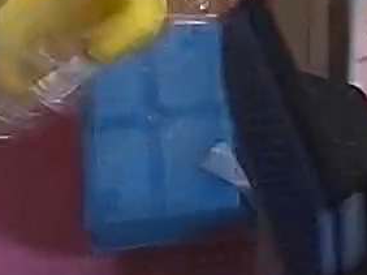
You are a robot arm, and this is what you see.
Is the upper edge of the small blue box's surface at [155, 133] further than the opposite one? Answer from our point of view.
yep
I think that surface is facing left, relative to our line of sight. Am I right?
yep
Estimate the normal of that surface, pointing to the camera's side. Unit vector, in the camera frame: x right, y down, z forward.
x=-0.15, y=-0.29, z=-0.94
